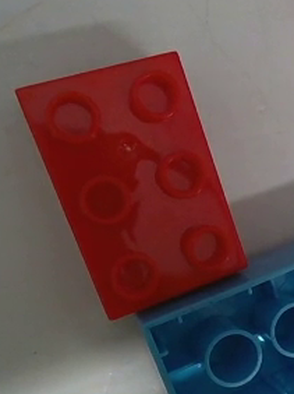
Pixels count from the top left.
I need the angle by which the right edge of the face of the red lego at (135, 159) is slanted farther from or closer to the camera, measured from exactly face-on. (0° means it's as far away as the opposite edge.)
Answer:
farther by 7 degrees
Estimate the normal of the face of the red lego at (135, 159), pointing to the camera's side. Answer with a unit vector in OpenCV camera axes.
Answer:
[0.14, -0.01, -0.99]
